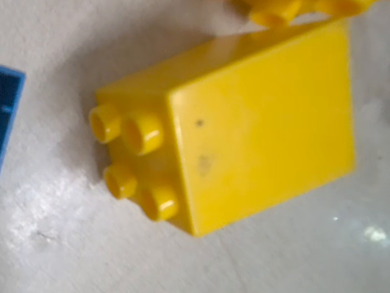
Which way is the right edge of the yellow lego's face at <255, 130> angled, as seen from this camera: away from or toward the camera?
away
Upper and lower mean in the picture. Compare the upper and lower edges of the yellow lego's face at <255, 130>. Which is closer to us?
upper
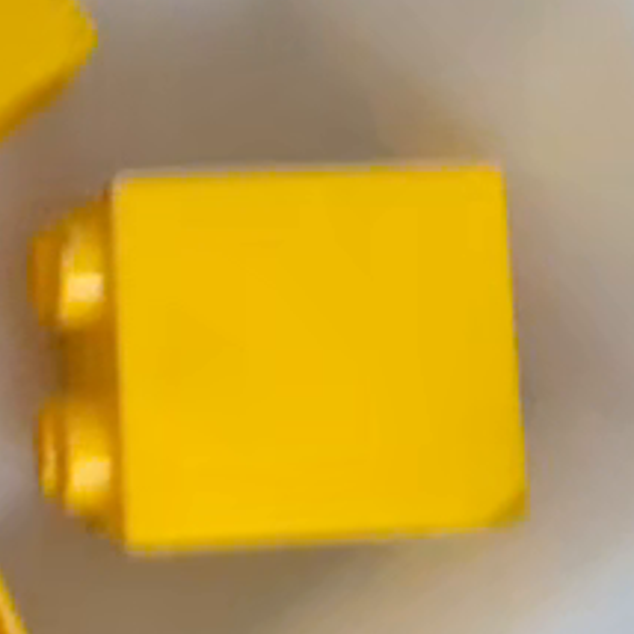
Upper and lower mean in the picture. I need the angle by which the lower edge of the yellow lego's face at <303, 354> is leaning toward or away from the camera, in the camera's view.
away by 1 degree
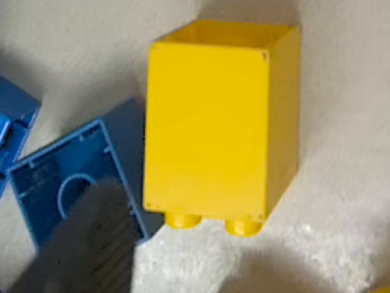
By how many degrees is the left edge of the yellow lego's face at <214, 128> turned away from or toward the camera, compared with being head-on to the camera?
away by 20 degrees
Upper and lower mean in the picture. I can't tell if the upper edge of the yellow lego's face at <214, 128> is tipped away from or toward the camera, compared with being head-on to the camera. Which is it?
toward
